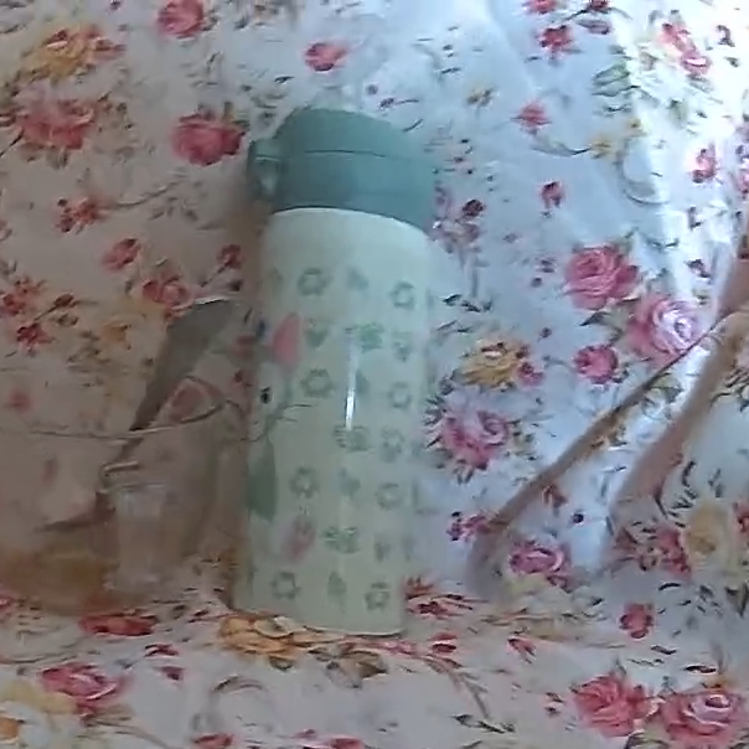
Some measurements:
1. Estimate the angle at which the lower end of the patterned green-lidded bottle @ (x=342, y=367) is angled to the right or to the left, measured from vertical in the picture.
left by 2°
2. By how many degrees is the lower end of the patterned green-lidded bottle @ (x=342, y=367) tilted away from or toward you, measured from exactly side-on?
toward by 7°
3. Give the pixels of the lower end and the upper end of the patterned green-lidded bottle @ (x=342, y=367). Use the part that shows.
(x=322, y=631) and (x=342, y=108)
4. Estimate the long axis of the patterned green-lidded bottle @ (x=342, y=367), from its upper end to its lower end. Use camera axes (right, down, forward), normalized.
[-0.08, 0.99, -0.11]
